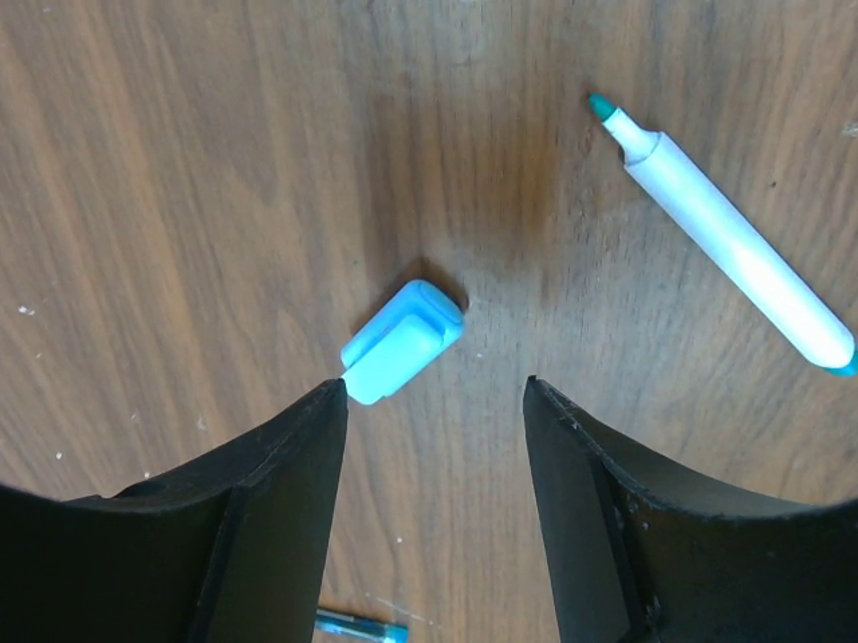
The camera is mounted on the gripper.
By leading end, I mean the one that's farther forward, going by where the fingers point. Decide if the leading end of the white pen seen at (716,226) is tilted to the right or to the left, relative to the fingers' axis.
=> To the left
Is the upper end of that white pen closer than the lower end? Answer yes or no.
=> Yes
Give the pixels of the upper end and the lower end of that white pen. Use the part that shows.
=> (592,95) and (854,373)
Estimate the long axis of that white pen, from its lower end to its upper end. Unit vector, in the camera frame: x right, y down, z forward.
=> [-0.76, -0.62, -0.21]
